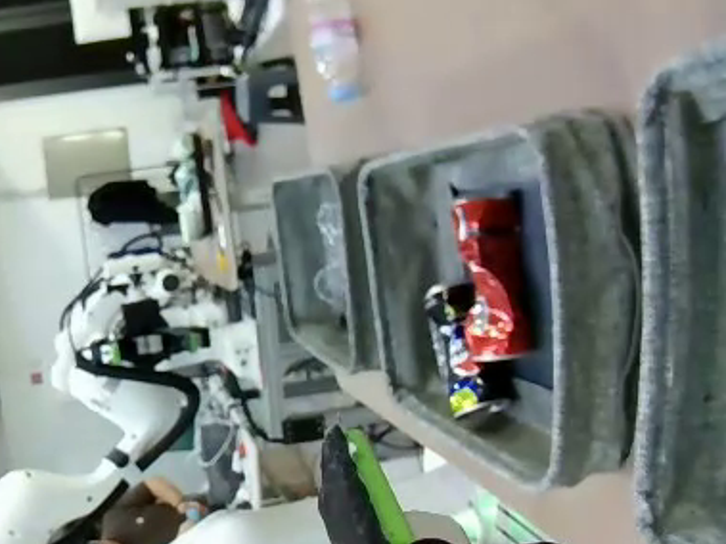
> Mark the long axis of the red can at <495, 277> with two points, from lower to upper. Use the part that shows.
<501, 359> and <485, 196>
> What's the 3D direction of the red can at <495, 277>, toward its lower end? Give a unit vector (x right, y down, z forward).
(0.10, 0.99, -0.05)
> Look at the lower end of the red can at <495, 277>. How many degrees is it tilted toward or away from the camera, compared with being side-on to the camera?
1 degree toward
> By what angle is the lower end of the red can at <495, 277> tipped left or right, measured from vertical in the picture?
6 degrees right
